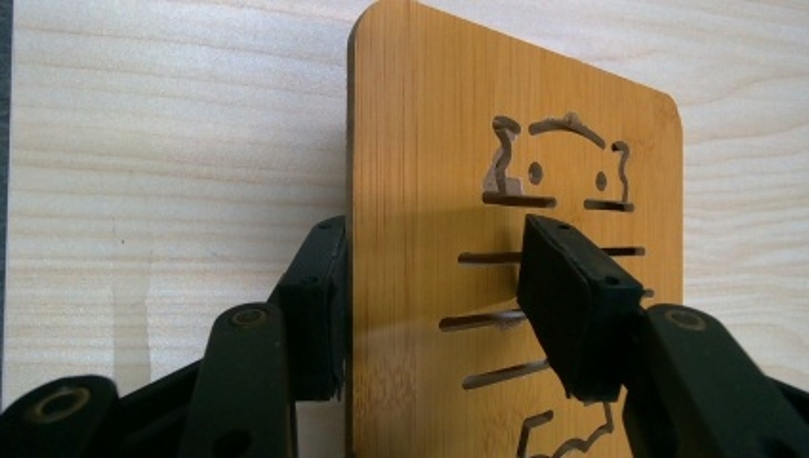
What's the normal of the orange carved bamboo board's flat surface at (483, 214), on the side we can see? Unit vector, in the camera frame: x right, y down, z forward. [0.47, -0.01, -0.88]
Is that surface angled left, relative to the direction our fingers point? No.
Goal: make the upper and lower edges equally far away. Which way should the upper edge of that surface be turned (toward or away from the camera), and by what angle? Turn it 3° toward the camera.
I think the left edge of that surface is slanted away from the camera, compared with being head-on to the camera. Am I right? No.
